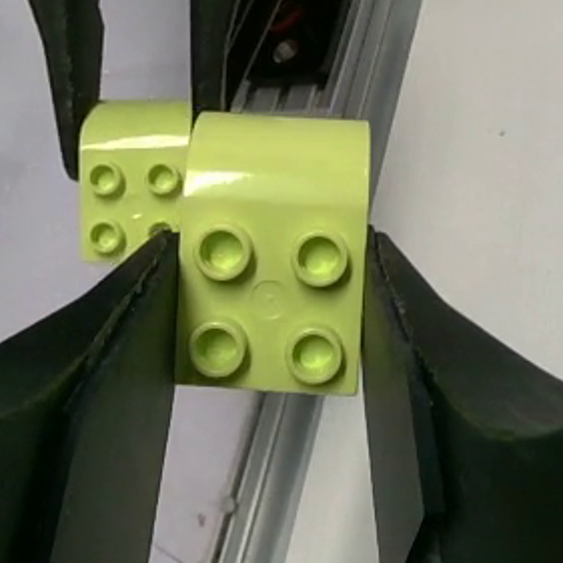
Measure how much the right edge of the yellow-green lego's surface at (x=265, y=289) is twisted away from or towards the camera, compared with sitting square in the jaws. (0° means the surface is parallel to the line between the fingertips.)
2 degrees towards
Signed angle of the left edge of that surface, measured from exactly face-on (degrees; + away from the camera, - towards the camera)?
5
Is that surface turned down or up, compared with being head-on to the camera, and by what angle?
8 degrees down
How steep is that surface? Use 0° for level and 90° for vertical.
42 degrees
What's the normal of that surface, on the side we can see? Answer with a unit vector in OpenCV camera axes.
(-0.07, 0.14, -0.99)
